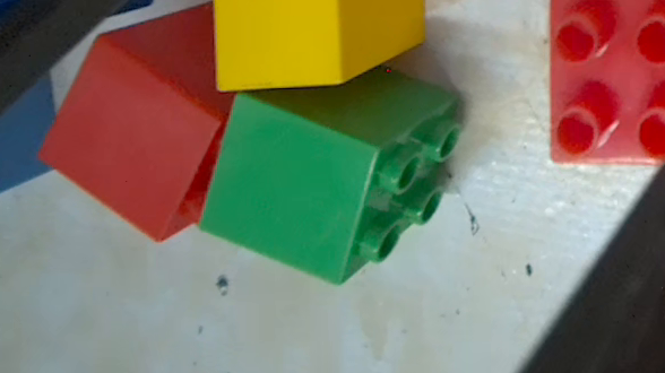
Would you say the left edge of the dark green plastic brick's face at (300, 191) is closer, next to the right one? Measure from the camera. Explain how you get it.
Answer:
Normal (right, down, forward): x=-0.60, y=0.35, z=-0.72
Result: nope
